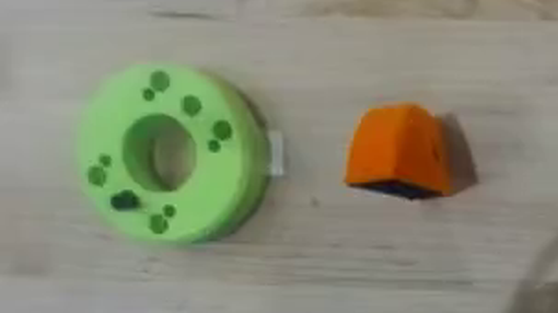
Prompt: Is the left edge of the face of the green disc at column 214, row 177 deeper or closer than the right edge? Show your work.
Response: Normal (right, down, forward): [-0.47, -0.11, -0.88]
Result: deeper

